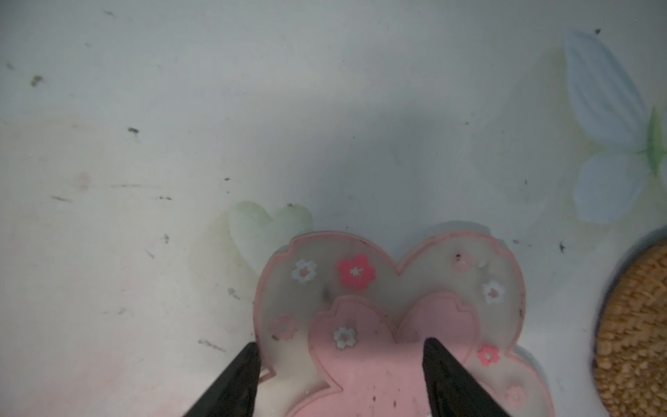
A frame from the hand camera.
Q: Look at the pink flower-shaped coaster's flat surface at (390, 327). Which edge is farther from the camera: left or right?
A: right
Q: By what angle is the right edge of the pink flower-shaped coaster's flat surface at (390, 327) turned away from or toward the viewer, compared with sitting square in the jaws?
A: 7 deg away
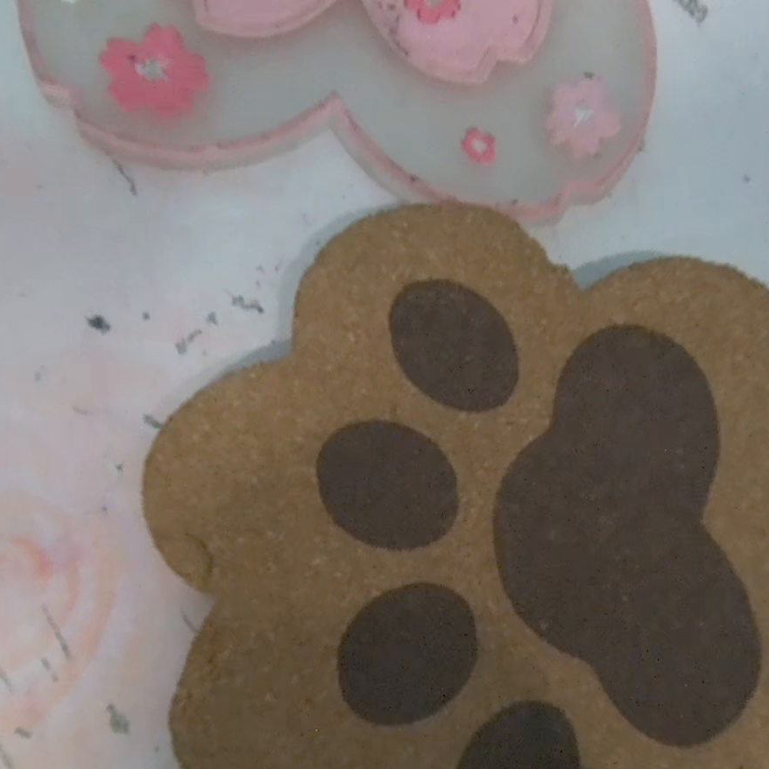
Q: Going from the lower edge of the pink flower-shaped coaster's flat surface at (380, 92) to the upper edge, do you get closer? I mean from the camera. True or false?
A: false
